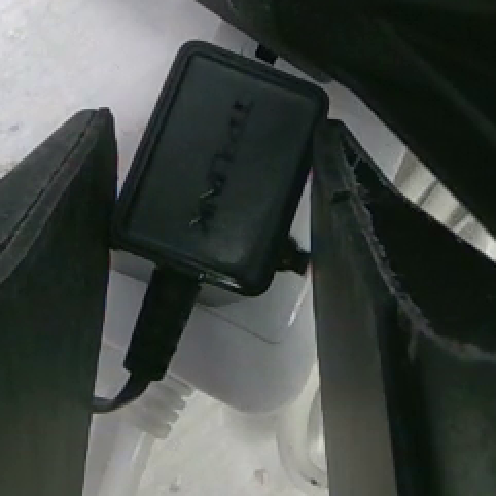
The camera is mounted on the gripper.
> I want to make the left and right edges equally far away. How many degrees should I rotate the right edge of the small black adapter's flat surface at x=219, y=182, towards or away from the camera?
turn it towards the camera by 8 degrees
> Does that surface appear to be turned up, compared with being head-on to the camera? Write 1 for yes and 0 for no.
1
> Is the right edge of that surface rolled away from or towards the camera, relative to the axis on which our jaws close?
away
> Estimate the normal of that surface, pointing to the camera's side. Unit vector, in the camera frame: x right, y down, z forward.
(0.16, -0.08, -0.98)
